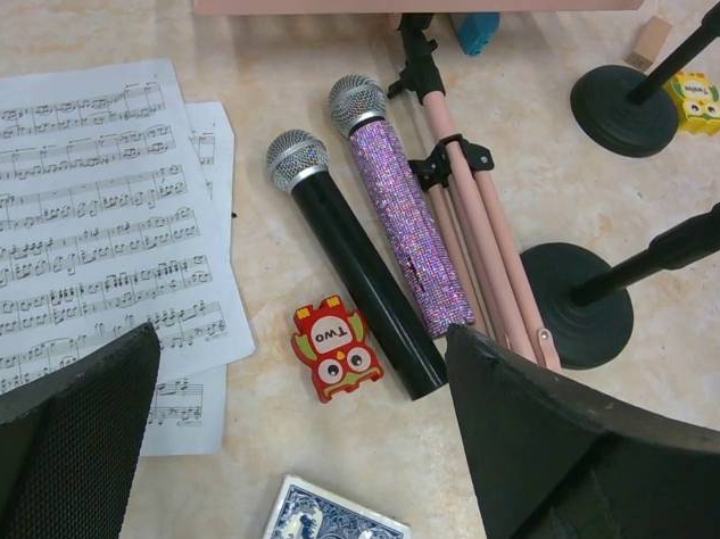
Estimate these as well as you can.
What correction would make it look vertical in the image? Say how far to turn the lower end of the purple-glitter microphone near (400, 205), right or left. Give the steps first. Ends: lower (452, 332); upper (346, 76)
Result: turn it left by 22°
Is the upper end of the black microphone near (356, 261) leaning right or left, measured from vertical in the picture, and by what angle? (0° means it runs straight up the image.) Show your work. Ends: upper (280, 134); lower (434, 390)
Result: left by 31°
